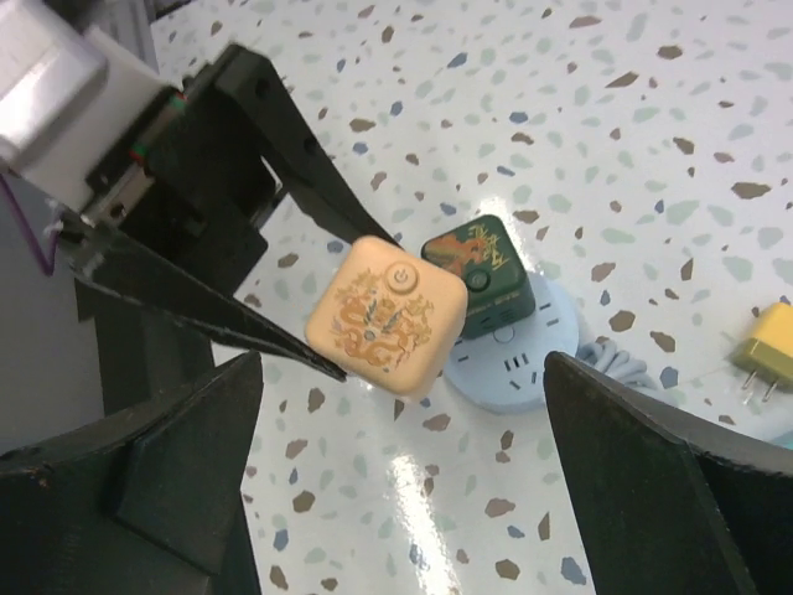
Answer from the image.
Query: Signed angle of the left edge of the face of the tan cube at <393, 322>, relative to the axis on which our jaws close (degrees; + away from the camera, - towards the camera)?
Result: 4
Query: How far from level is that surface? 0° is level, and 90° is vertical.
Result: 9 degrees
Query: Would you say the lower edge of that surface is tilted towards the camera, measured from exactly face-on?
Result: yes
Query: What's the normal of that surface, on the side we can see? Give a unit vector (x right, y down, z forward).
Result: [-0.09, -0.28, -0.96]
